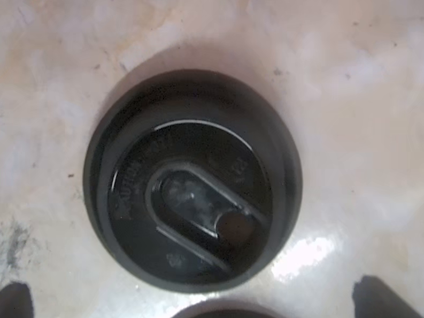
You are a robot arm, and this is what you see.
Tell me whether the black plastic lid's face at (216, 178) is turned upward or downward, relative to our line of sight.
Downward.
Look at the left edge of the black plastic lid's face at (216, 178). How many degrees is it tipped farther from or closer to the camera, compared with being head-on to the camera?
Closer to the camera by 4°.
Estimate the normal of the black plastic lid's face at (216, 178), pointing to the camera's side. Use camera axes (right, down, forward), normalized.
(0.05, 0.32, -0.95)
